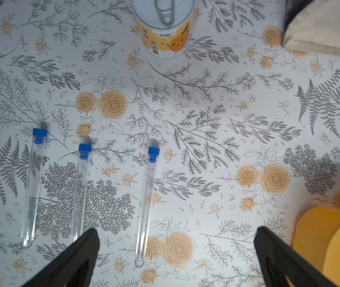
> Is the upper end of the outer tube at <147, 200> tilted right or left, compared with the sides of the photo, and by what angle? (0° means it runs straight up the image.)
7 degrees right.
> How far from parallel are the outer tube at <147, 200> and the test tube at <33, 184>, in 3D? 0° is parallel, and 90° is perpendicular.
1 degree.
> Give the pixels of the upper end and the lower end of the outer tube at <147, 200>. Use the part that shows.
<154, 147> and <138, 267>
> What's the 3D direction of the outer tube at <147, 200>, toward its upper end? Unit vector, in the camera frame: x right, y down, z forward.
x=0.14, y=-0.99, z=0.01
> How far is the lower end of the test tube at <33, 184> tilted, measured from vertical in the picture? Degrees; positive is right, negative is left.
-7
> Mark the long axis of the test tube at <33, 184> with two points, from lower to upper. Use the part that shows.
<25, 248> and <40, 128>
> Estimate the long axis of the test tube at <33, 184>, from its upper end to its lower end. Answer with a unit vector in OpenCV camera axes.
x=-0.13, y=0.99, z=0.01
